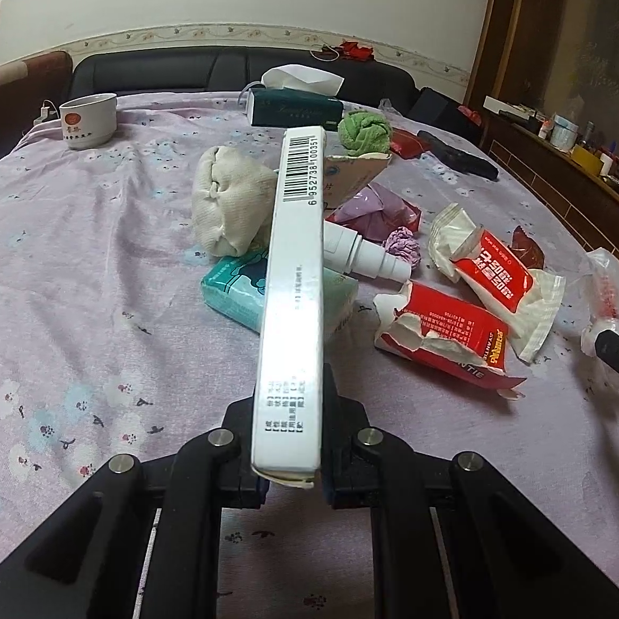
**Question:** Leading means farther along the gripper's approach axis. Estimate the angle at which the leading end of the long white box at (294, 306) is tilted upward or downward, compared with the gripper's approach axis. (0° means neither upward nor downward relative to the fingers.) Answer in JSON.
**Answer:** {"direction": "up", "degrees": 49}

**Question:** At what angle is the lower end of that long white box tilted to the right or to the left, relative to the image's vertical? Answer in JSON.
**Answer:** {"direction": "left", "degrees": 4}

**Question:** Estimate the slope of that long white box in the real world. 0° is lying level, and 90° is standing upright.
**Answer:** 21 deg

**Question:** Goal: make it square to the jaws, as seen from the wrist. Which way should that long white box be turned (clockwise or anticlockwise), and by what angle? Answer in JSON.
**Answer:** {"turn": "anticlockwise", "degrees": 4}

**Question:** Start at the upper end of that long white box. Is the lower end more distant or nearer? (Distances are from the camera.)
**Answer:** Nearer

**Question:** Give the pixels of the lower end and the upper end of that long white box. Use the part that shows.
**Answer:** (283, 486) and (305, 125)

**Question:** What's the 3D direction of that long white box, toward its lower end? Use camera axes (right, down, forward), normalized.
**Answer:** [-0.04, 0.92, -0.38]

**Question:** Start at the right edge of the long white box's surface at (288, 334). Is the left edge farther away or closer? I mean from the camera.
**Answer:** Farther away

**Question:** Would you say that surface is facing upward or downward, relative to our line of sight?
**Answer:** Up

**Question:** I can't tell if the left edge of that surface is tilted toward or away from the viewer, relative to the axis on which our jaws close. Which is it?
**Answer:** Away

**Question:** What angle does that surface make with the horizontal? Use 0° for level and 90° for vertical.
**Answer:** 28 deg

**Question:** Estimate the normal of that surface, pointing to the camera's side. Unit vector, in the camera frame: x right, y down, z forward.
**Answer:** [-0.16, -0.39, -0.91]

